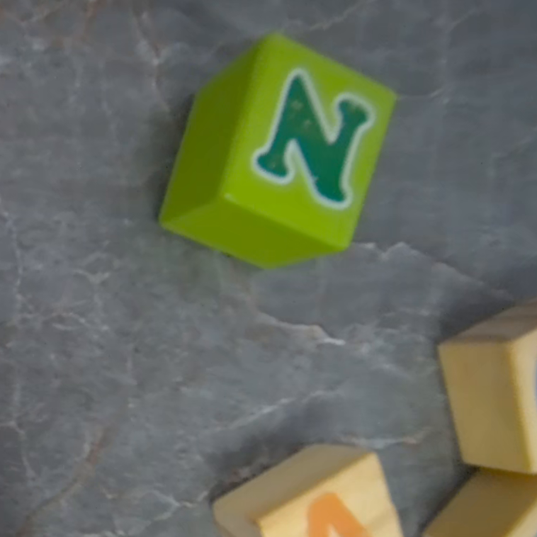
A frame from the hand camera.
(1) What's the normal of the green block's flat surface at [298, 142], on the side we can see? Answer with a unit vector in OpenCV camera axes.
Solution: x=0.69, y=-0.14, z=-0.71
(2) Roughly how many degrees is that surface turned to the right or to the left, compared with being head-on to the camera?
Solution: Right by 46°
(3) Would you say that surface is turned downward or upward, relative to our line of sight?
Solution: Up
